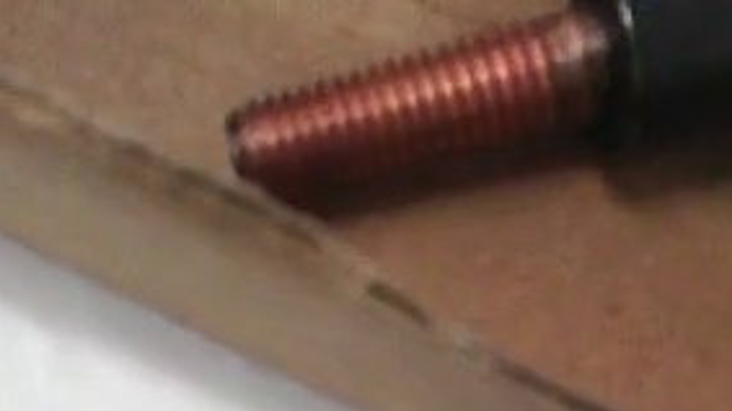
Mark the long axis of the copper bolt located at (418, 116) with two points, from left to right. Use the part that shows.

(234, 163) and (617, 66)

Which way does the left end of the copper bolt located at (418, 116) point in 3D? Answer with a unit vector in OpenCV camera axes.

x=-0.98, y=0.21, z=-0.04

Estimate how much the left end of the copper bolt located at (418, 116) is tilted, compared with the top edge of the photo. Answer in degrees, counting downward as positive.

14

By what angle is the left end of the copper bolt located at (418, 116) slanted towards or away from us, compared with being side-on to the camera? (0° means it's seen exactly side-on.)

5° towards

